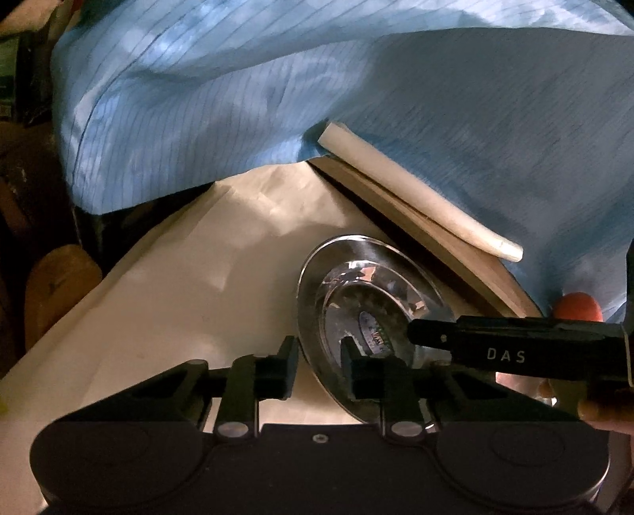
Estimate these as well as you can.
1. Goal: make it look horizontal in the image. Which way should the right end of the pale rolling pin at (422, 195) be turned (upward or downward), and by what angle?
Turn it up by 34°.
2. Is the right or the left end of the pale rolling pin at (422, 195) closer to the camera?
Left.
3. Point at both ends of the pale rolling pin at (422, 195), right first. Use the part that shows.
(515, 267) and (321, 134)
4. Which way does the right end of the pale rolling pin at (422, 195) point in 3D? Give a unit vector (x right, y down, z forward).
(0.87, 0.42, 0.25)
